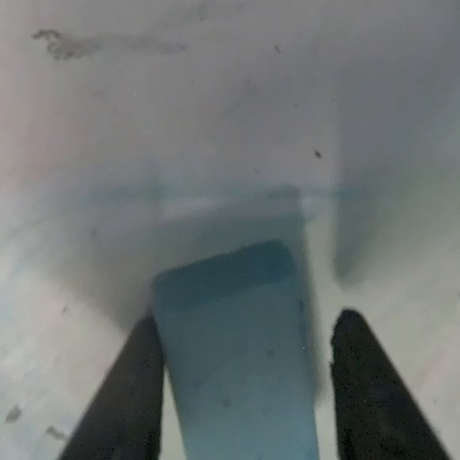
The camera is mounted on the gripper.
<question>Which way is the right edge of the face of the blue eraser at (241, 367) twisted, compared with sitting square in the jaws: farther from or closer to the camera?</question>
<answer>farther from the camera</answer>
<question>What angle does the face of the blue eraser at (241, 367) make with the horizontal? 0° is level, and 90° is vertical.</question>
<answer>12 degrees</answer>
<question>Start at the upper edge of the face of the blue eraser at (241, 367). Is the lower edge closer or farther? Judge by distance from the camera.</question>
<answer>farther</answer>
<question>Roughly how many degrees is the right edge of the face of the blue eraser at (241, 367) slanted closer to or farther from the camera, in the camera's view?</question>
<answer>farther from the camera by 13 degrees</answer>
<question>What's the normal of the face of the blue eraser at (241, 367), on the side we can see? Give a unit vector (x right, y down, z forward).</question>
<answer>(0.16, 0.41, -0.90)</answer>
